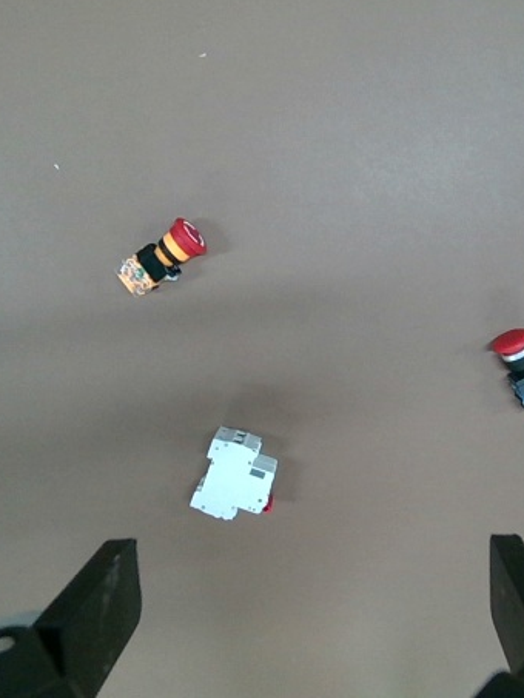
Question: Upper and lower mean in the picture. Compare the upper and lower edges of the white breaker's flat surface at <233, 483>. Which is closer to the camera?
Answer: The upper edge.

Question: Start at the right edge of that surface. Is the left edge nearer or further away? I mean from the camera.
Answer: Further away.

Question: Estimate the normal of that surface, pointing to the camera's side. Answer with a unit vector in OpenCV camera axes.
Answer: (-0.12, 0.18, -0.98)

